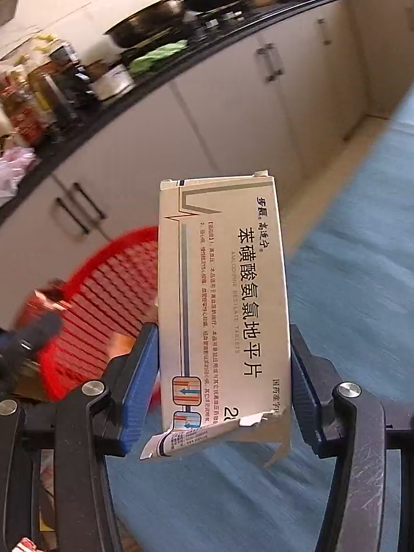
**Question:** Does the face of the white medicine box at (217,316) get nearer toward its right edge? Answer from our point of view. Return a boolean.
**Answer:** true

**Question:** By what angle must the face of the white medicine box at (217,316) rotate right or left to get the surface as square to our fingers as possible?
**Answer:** turn it right by 11 deg

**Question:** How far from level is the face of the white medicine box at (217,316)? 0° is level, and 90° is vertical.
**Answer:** 24 deg

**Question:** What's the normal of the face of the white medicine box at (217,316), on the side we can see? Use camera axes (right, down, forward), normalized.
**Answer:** [-0.18, -0.26, -0.95]

